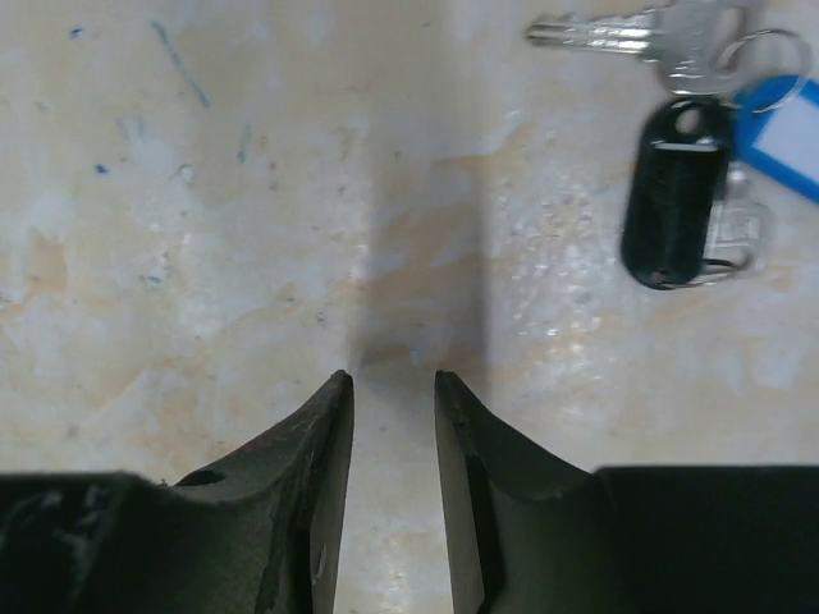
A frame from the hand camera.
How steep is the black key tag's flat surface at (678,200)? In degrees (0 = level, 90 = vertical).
4 degrees
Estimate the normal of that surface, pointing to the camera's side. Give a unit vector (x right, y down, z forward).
x=-0.17, y=0.30, z=-0.94
